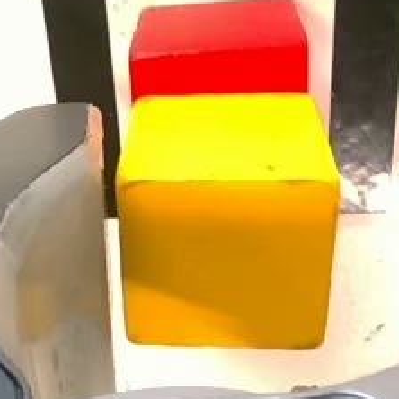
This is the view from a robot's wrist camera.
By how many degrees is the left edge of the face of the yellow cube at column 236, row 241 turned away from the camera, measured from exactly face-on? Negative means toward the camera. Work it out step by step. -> Normal (right, down, forward): [-0.04, 0.33, -0.94]
Result: 0
